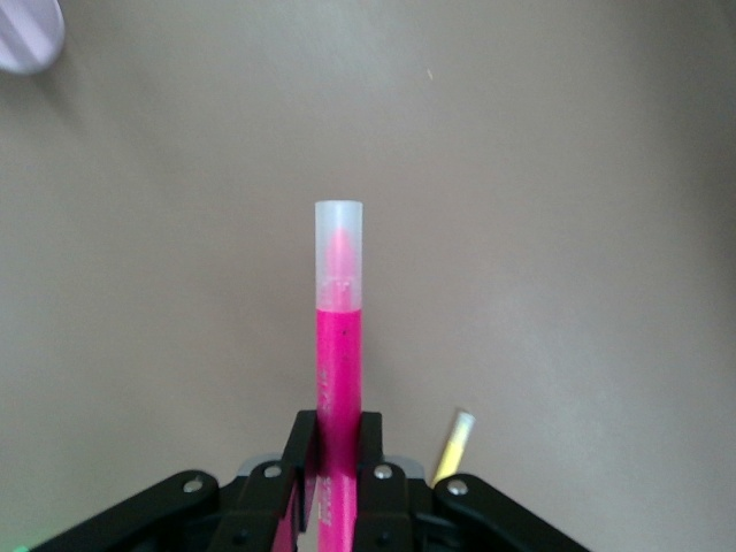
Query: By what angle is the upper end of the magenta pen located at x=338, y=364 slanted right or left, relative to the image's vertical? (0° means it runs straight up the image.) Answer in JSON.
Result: {"direction": "none", "degrees": 0}
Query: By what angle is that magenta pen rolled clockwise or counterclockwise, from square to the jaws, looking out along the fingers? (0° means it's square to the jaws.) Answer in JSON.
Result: {"direction": "clockwise", "degrees": 1}
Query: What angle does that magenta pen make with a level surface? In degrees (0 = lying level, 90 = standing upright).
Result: 11 degrees
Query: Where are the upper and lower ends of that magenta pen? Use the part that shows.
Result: x=339, y=201 and x=337, y=551
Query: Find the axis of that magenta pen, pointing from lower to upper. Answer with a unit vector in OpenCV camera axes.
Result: (0.01, -1.00, -0.06)
